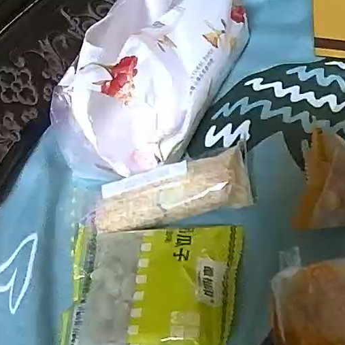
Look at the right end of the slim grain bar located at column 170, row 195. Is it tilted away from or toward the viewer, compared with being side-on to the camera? Toward the viewer.
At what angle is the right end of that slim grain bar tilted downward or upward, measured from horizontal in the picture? 16 degrees upward.
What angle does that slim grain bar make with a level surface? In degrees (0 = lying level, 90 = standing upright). 3 degrees.
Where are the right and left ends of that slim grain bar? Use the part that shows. column 249, row 174 and column 92, row 218
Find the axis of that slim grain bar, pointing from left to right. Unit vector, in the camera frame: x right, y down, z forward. (0.95, -0.23, -0.20)
